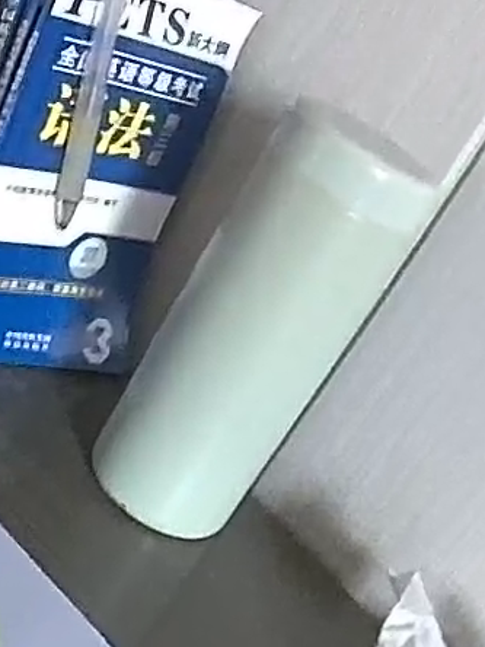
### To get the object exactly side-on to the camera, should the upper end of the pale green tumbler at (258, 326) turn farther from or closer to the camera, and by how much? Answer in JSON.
{"turn": "farther", "degrees": 21}

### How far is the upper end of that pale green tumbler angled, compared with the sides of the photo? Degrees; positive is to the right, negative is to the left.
31

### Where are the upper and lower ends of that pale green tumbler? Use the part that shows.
(373, 132) and (139, 520)

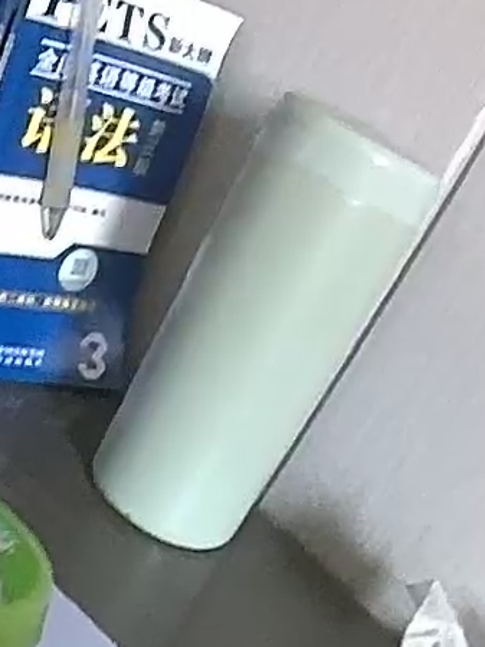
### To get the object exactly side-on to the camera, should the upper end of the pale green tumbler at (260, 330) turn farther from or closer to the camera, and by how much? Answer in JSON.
{"turn": "farther", "degrees": 18}

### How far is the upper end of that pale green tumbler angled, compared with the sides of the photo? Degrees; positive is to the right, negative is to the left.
28

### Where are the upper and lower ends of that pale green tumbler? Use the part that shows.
(366, 128) and (151, 534)

